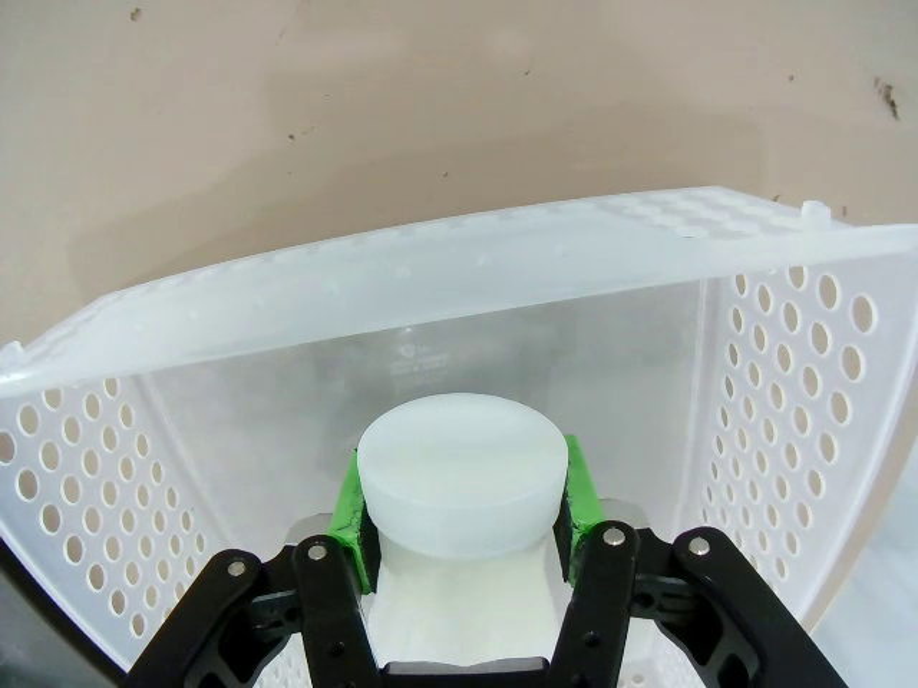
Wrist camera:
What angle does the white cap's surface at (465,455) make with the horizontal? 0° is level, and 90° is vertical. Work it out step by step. Normal (right, down, forward): [-0.02, -0.85, -0.52]
Up: [0.07, 0.46, -0.89]
Result: 86°
